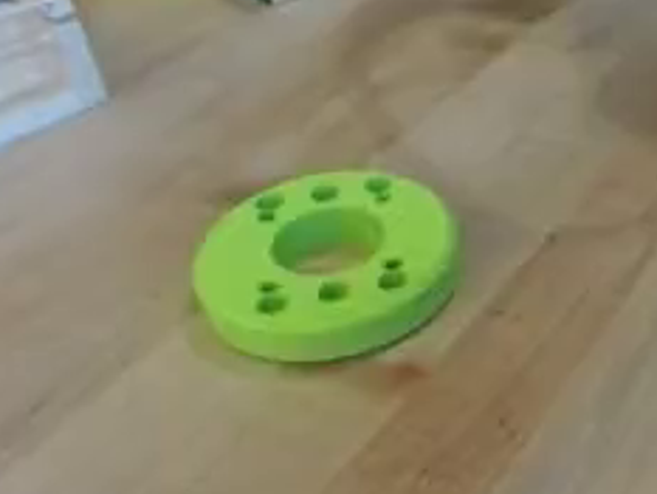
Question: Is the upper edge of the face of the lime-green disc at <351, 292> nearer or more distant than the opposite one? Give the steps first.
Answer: Normal (right, down, forward): x=-0.19, y=-0.75, z=-0.64
Result: more distant

